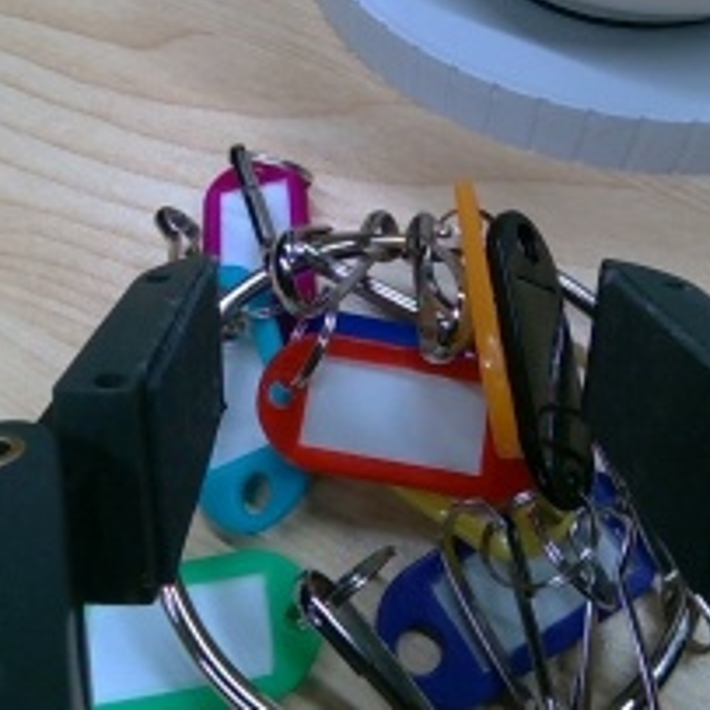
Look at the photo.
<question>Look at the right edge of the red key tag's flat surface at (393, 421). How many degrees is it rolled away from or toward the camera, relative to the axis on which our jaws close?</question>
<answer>0°</answer>
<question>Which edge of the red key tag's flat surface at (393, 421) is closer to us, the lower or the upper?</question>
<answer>the lower edge</answer>
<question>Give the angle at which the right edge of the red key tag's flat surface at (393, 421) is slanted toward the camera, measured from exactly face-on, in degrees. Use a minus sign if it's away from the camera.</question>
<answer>-4</answer>
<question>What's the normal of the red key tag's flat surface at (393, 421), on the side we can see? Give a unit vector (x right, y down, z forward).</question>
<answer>(0.02, -0.23, -0.97)</answer>
